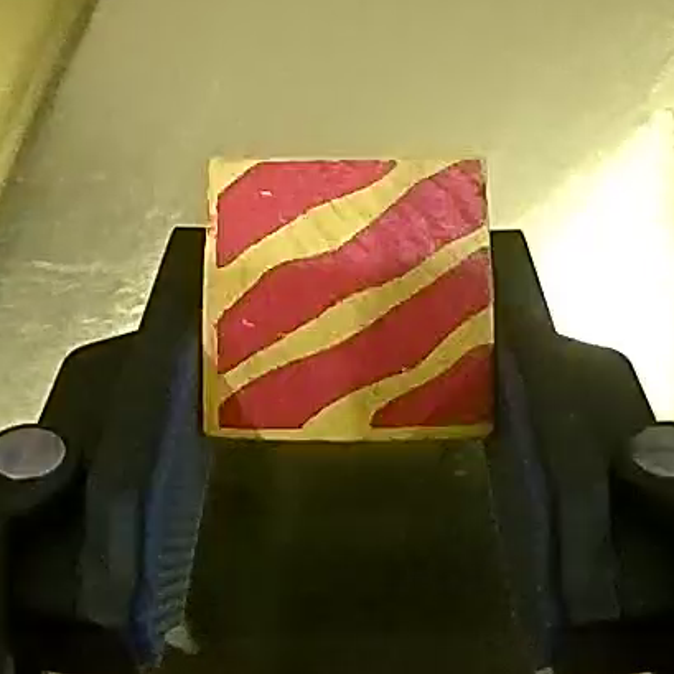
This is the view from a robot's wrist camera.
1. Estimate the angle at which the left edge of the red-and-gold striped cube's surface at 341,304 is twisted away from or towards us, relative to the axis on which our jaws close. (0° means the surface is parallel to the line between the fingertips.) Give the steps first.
Normal (right, down, forward): x=-0.03, y=-0.14, z=-0.99
Line between the fingertips: x=1.00, y=0.00, z=0.01
Result: 2° away
